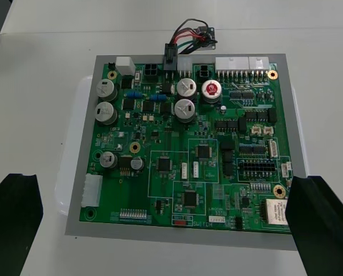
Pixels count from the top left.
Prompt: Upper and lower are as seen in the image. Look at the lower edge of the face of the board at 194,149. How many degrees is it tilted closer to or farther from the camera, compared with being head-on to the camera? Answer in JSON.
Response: {"direction": "closer", "degrees": 7}

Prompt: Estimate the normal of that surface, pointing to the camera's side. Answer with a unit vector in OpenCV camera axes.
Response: (-0.10, -0.15, -0.98)

